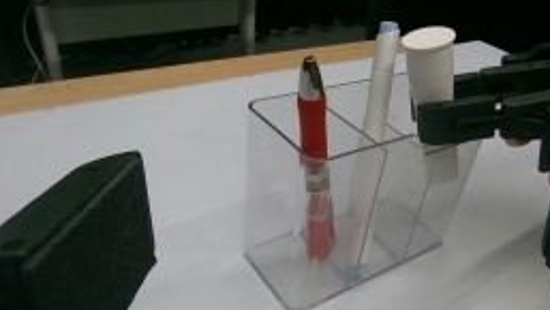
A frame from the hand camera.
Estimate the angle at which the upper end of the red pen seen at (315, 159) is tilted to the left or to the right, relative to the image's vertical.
4° left.

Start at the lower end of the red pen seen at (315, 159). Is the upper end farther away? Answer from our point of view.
Nope.

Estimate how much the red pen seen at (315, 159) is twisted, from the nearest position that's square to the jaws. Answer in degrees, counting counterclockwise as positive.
3

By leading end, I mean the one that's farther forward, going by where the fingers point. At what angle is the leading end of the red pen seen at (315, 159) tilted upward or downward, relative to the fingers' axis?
69° down.

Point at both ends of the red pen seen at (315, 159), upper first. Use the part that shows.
(309, 56) and (322, 259)

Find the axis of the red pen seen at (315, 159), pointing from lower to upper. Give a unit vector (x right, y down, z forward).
x=-0.10, y=-0.83, z=-0.54

